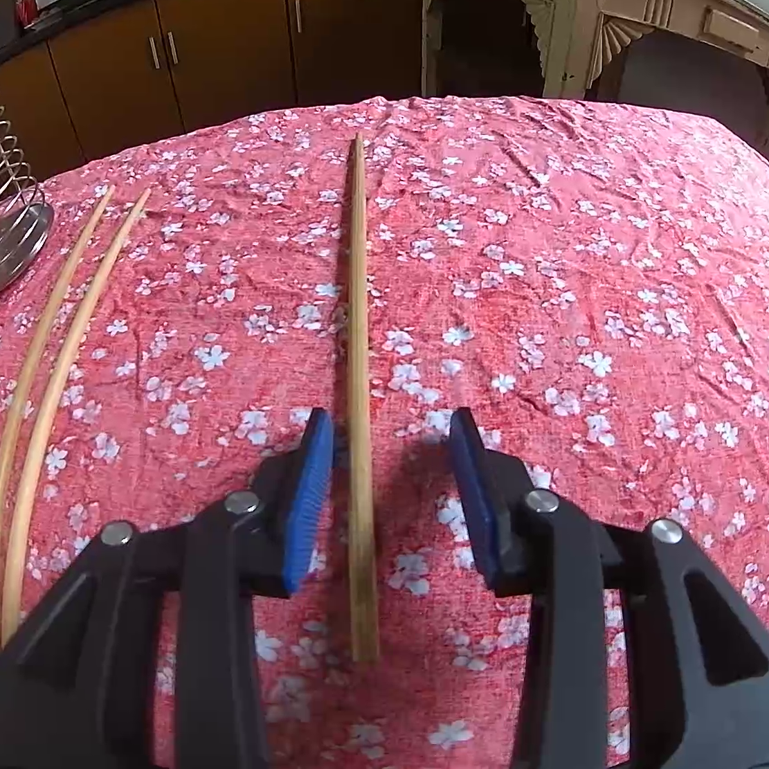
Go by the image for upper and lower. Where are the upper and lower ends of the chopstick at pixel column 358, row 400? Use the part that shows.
column 359, row 135 and column 367, row 662
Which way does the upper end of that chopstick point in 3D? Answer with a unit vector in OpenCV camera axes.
[-0.04, -0.86, 0.51]
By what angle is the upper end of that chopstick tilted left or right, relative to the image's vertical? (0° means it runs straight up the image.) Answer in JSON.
{"direction": "left", "degrees": 1}
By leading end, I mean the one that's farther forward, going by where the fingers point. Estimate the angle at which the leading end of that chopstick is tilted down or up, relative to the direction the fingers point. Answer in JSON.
{"direction": "up", "degrees": 36}
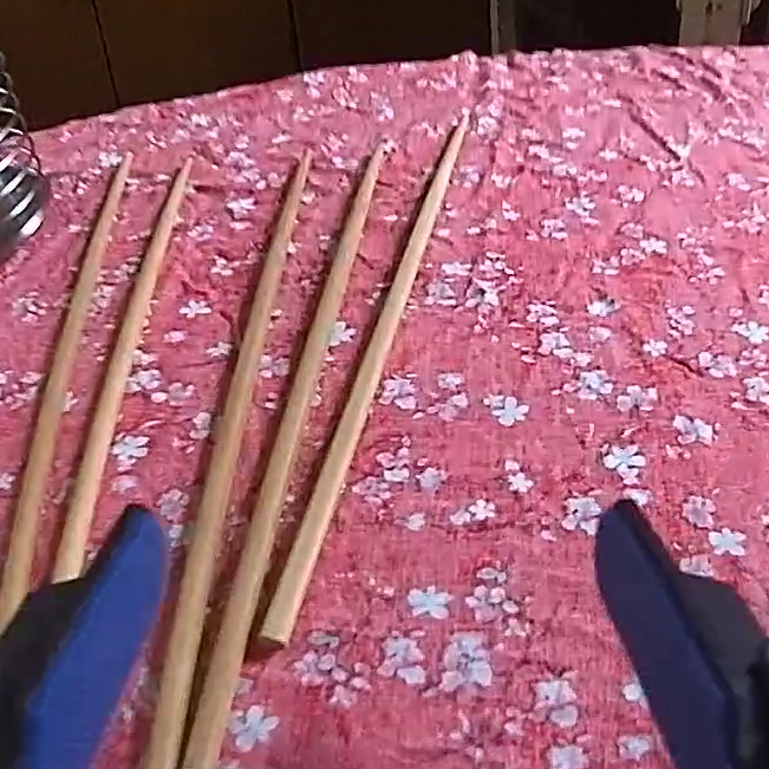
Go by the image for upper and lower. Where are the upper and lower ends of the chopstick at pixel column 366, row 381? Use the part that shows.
column 463, row 116 and column 270, row 645
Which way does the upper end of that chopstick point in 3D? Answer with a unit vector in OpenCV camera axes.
[0.24, -0.72, 0.65]
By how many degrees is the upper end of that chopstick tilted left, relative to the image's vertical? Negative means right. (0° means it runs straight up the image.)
-20
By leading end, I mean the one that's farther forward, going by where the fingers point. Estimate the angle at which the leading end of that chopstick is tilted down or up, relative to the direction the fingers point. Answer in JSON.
{"direction": "up", "degrees": 29}
